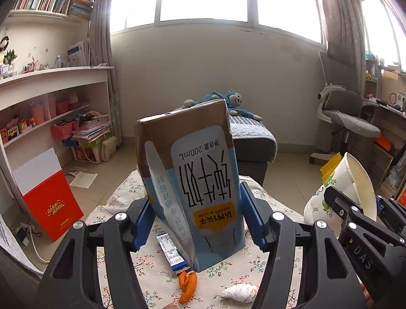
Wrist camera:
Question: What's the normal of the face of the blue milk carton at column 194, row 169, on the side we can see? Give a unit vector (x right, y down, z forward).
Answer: x=0.33, y=0.16, z=-0.93

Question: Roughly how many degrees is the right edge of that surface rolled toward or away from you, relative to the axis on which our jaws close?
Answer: 17 degrees away from me

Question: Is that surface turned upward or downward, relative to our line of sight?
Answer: downward

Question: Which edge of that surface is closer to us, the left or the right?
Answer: the left edge

